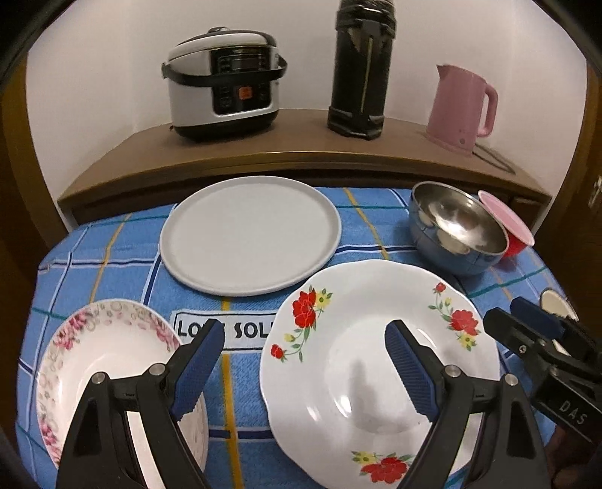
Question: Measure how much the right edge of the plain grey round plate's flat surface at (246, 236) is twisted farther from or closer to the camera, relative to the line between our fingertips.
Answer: 2° farther

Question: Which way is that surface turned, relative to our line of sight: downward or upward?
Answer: up

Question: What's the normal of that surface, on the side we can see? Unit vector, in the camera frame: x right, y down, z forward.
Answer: (0.05, -0.73, -0.69)

